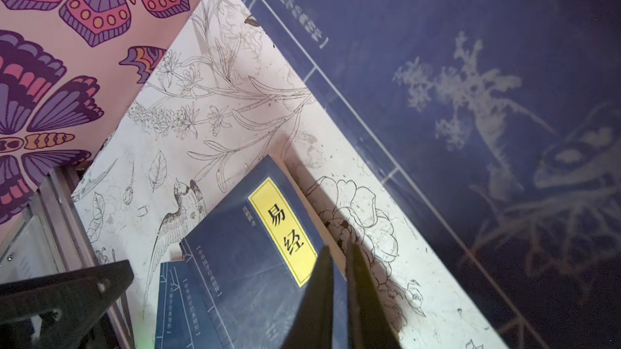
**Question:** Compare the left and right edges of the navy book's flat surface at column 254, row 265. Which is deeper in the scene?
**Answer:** The left edge

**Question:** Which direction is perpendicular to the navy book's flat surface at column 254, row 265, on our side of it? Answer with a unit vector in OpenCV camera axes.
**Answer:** [-0.36, -0.05, -0.93]

